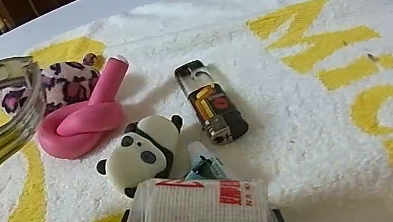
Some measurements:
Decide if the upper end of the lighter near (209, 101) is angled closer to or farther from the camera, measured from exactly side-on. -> Farther.
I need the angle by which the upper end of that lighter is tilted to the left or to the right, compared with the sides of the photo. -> 33° left.
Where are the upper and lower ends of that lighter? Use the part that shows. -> (184, 63) and (234, 140)
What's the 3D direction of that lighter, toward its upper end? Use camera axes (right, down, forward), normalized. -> [-0.30, -0.52, 0.80]
